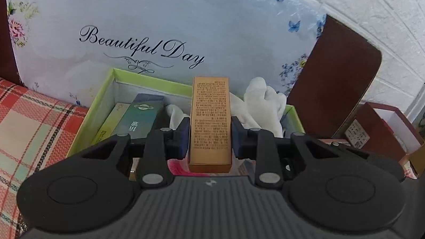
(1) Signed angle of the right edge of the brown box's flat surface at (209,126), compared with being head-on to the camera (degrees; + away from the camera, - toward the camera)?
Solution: -1
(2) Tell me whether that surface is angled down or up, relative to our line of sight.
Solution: up
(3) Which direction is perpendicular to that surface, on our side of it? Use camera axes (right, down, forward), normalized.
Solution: x=-0.01, y=-0.49, z=-0.87
